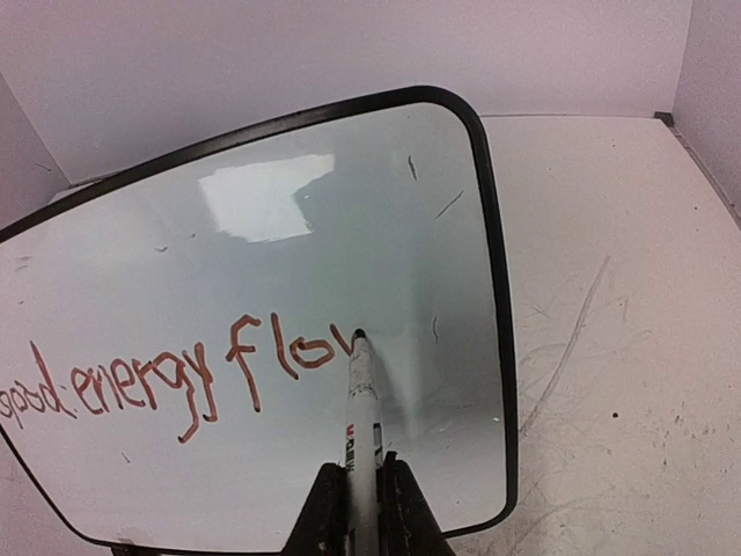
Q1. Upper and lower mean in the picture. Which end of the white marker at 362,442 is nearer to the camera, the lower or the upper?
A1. lower

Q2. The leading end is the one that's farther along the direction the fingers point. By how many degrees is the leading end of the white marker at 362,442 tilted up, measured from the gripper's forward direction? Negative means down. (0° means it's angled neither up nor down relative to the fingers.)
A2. -7

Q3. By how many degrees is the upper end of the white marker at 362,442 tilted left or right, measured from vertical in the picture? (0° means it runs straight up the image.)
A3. left by 1°

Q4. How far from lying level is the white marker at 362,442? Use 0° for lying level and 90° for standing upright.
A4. 30°

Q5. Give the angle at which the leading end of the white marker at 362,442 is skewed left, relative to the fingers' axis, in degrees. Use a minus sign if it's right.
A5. 1

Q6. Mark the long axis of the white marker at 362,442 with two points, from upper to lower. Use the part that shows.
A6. 361,329 and 364,555

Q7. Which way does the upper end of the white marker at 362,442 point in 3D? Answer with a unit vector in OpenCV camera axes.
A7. (-0.03, -0.32, 0.95)

